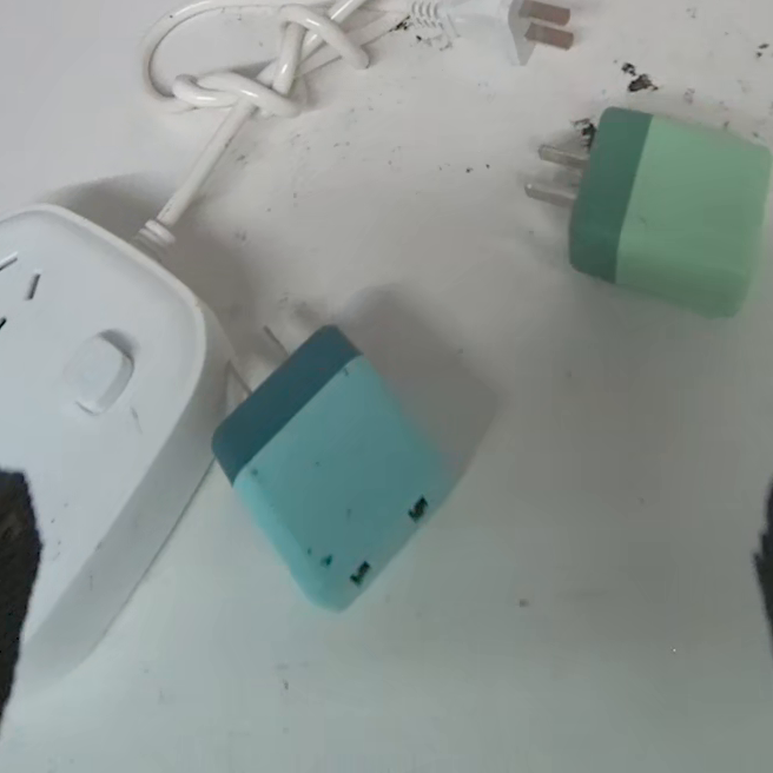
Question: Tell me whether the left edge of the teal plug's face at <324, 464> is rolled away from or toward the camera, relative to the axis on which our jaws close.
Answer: Away from the camera

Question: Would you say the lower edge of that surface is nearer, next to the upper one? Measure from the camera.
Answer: Yep

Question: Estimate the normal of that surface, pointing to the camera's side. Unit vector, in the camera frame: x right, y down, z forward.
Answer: [-0.16, -0.28, -0.95]

